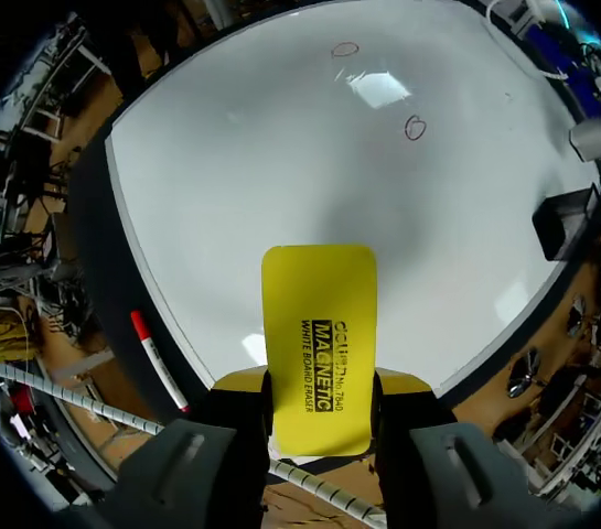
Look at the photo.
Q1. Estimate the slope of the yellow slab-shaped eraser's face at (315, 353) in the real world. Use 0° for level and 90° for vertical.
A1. 6 deg.

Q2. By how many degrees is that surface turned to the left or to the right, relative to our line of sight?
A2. Left by 1 deg.

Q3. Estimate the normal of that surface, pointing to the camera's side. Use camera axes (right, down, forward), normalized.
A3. x=-0.08, y=-0.07, z=-0.99

